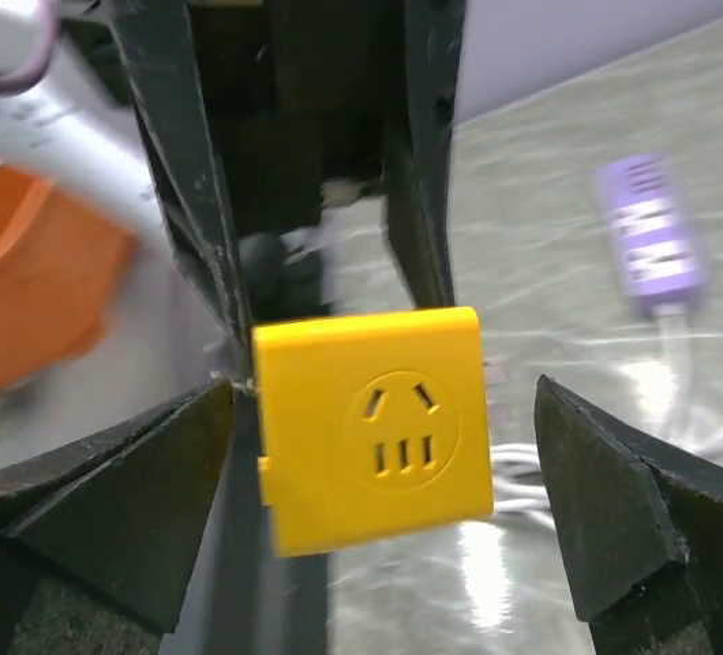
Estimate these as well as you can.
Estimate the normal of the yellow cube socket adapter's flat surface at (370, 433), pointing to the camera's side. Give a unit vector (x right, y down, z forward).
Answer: [0.18, 0.02, -0.98]
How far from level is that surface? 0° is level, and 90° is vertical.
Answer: 52°.
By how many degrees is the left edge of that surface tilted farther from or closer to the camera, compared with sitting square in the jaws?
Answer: Closer by 15°.
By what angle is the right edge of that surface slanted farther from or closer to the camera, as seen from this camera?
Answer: Farther by 11°.
